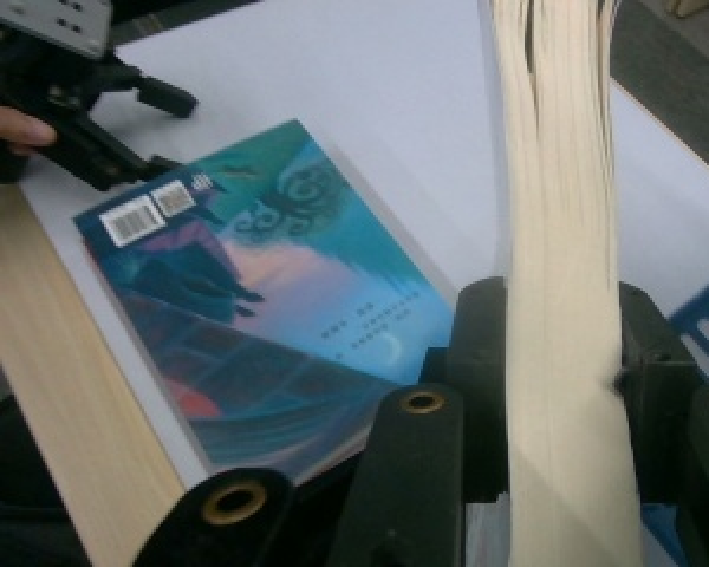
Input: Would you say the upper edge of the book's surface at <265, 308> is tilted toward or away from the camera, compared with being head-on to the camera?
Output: away from the camera
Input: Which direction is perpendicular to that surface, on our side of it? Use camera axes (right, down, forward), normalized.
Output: (-0.14, -0.43, -0.89)
